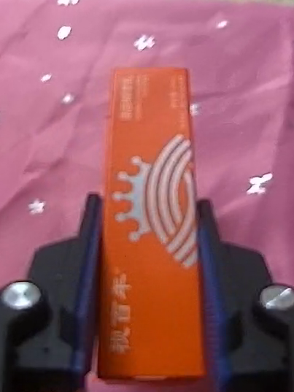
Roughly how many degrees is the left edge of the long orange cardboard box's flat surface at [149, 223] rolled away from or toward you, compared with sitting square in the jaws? Away from me by 1°
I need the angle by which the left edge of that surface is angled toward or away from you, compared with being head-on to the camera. Away from me by 1°
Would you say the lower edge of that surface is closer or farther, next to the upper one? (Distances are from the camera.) Closer
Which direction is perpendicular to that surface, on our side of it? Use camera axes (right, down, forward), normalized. [-0.02, -0.42, -0.91]
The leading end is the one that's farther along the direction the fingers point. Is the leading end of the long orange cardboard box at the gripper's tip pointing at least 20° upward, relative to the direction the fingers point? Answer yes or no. Yes
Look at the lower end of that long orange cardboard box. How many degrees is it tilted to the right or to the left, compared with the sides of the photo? To the left by 1°
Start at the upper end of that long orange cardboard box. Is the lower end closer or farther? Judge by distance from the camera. Closer
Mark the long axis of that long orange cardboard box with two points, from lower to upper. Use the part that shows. [147, 381] and [152, 67]
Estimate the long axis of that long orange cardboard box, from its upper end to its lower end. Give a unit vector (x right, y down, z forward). [-0.02, 0.91, -0.42]
